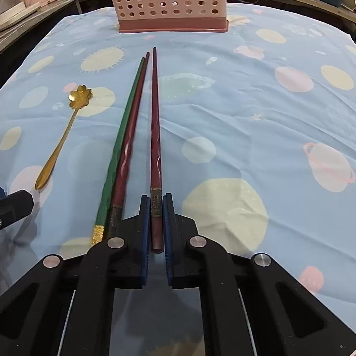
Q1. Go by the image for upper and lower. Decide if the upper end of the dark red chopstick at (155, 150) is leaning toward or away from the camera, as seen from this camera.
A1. away

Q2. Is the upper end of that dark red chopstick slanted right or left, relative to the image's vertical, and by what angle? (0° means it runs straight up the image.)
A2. 0 degrees

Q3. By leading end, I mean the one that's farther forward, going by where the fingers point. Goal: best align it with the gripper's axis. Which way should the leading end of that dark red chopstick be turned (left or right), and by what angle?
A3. turn it 1 degree right

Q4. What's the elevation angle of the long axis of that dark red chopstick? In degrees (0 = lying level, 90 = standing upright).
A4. 3 degrees

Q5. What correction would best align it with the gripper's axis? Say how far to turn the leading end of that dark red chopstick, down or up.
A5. turn it 36 degrees down

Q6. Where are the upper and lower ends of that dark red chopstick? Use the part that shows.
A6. (154, 47) and (156, 253)

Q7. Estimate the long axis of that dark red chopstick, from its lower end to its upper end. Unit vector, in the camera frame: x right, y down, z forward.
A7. (-0.07, -0.85, 0.52)

